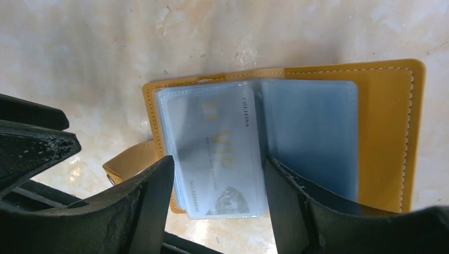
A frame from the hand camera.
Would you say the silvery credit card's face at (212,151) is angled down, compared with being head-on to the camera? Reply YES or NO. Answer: YES
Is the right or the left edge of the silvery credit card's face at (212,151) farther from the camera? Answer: left
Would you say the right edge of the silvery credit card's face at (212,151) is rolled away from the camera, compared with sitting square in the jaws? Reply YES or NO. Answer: NO
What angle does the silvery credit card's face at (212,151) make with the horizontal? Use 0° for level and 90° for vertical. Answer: 4 degrees
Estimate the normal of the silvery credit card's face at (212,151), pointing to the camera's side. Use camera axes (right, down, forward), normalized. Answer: [-0.14, 0.27, -0.95]
